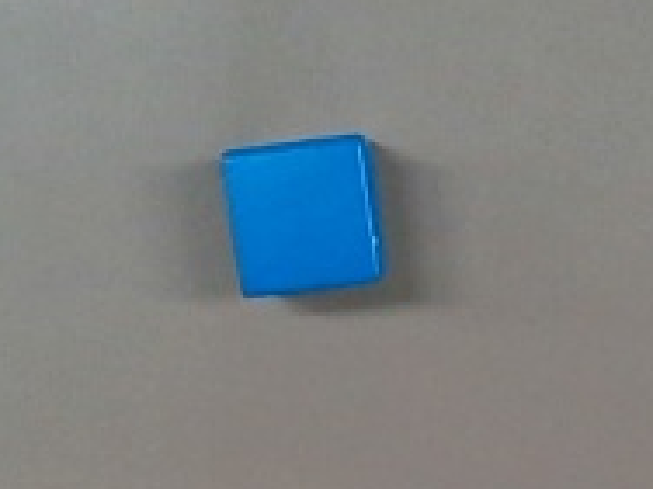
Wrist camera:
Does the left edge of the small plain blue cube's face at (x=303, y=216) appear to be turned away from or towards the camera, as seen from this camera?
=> Away from the camera.
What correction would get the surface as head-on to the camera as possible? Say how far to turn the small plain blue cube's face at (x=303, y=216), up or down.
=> Turn it up by 2°.
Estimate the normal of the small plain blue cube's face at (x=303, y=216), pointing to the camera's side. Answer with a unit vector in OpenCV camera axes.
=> x=-0.14, y=0.06, z=-0.99
